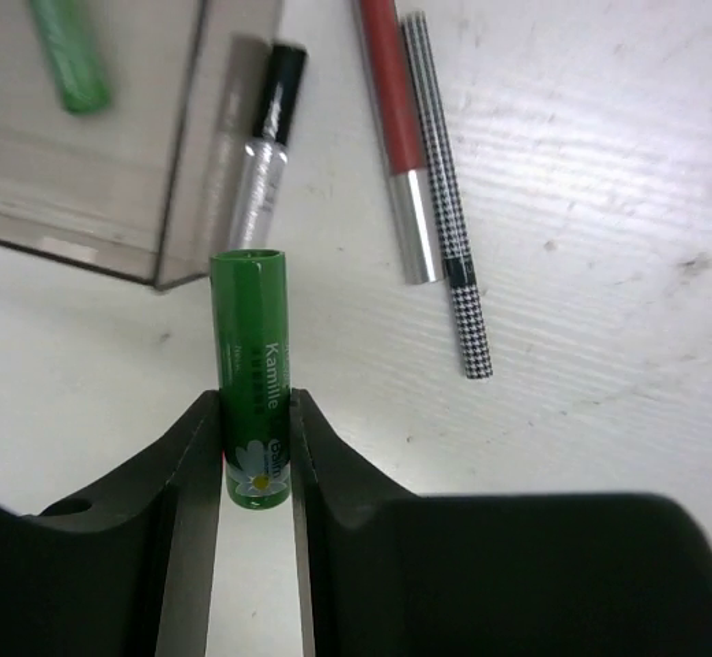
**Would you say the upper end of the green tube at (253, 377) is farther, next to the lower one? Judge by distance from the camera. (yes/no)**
no

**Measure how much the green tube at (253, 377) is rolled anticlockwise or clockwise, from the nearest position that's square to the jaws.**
anticlockwise by 2°

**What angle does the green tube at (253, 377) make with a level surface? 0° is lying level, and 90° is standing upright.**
6°

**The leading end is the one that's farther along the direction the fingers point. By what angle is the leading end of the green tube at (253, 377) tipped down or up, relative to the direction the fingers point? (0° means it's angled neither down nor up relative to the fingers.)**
up by 56°

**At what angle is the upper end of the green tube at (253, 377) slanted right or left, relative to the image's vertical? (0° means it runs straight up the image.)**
left by 4°

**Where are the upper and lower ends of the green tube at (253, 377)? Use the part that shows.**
(245, 250) and (261, 508)

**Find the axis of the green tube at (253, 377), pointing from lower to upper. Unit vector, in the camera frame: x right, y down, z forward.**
(-0.01, -0.96, -0.27)

